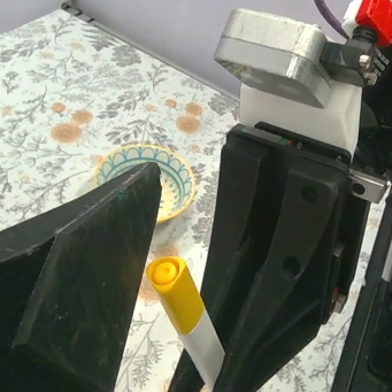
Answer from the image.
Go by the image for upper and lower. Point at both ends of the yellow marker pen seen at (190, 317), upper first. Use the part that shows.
(162, 256) and (221, 382)
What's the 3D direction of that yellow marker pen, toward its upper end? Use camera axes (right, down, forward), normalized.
[-0.22, -0.65, -0.73]
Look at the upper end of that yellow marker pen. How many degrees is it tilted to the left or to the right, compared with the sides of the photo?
25 degrees left.
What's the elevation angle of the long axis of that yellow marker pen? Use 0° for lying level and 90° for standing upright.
68 degrees.
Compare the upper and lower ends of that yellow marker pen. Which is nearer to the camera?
Upper.
